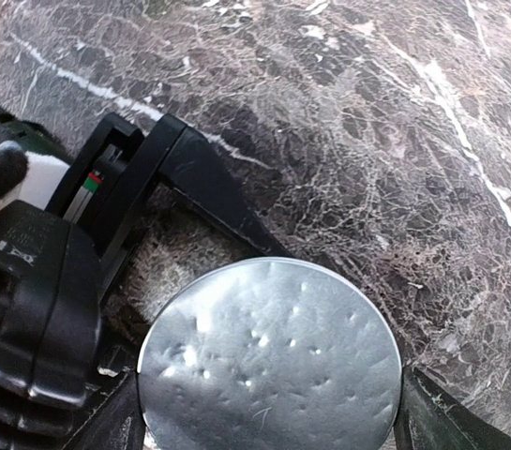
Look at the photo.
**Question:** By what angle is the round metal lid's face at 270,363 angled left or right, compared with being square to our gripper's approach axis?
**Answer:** 2° left

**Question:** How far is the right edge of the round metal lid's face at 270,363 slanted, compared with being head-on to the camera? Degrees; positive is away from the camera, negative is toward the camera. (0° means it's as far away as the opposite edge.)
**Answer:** -2

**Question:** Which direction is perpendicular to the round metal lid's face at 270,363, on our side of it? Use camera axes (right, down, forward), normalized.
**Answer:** [-0.08, -0.08, -0.99]

